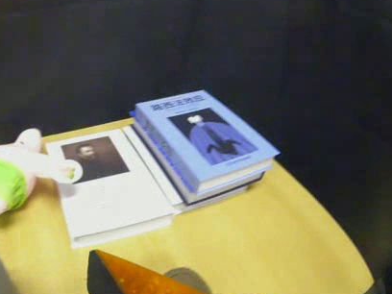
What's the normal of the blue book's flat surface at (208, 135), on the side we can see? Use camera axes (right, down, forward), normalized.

x=0.13, y=-0.78, z=-0.61

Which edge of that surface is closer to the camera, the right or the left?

left

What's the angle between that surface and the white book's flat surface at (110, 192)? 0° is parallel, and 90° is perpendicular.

3 deg

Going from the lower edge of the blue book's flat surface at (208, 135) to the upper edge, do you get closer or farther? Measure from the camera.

farther

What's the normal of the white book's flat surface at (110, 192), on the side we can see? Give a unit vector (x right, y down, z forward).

x=0.17, y=-0.79, z=-0.58

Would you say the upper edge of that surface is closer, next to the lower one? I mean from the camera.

no

